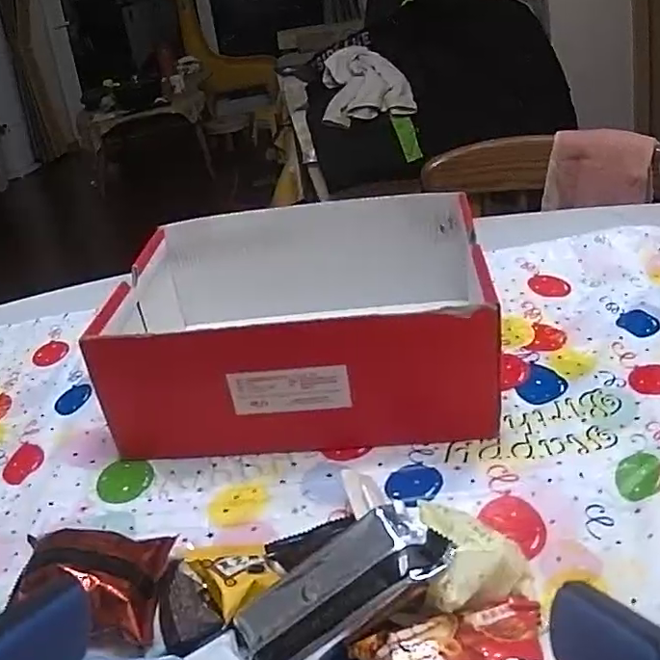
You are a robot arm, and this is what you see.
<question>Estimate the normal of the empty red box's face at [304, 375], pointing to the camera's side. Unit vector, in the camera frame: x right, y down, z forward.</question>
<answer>[-0.07, 0.55, -0.83]</answer>
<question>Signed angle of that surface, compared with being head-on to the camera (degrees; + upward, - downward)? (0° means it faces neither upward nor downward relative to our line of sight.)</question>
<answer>-37</answer>
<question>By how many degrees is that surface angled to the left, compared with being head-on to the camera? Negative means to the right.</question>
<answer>7</answer>
